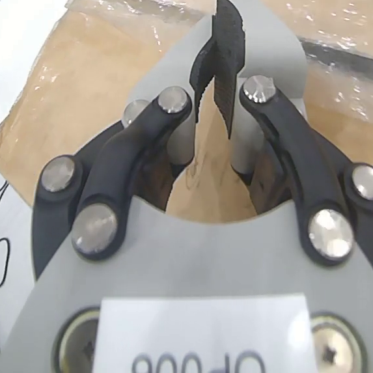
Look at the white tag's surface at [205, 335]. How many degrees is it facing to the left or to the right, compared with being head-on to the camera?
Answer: Left by 1 degree
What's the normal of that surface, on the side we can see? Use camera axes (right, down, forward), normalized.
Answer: [-0.07, -0.31, -0.95]
